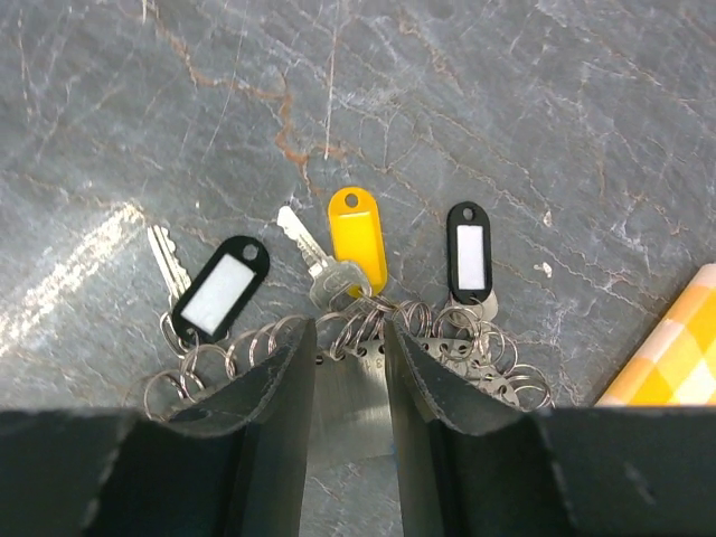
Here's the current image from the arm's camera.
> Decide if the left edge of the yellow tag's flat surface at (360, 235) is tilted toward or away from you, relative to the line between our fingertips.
Toward
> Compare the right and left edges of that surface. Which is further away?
Right
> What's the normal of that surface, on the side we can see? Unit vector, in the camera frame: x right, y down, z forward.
[0.16, -0.05, -0.99]
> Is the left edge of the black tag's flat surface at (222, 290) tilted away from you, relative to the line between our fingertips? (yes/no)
No
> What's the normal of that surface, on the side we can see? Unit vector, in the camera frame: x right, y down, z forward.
[0.26, -0.10, -0.96]
